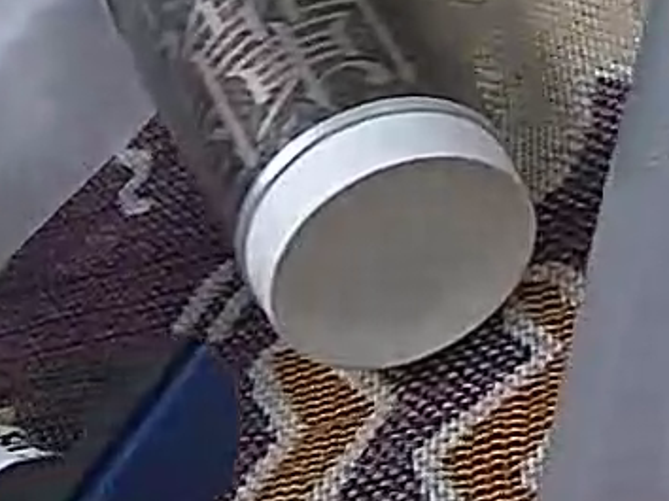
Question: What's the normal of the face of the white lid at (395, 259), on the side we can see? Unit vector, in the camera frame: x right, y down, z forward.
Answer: (0.28, 0.65, -0.71)

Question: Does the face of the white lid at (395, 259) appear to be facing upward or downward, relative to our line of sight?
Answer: down

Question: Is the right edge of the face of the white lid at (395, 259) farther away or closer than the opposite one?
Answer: farther away

